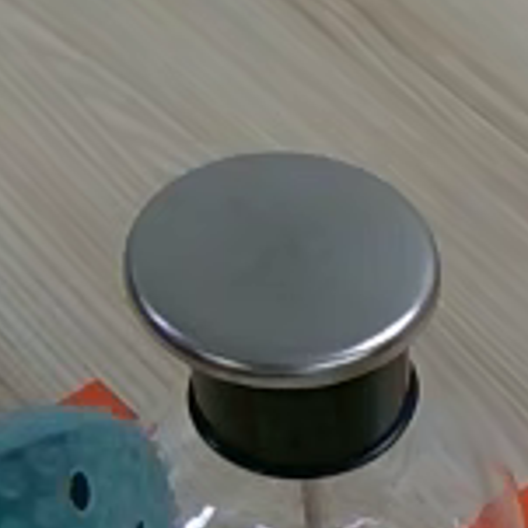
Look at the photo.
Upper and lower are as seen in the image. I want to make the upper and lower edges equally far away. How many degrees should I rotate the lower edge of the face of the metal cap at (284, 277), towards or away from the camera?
Turn it 42 degrees away from the camera
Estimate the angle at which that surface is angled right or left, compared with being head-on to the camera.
4 degrees left
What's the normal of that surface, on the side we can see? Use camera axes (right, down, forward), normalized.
[-0.06, -0.67, -0.74]
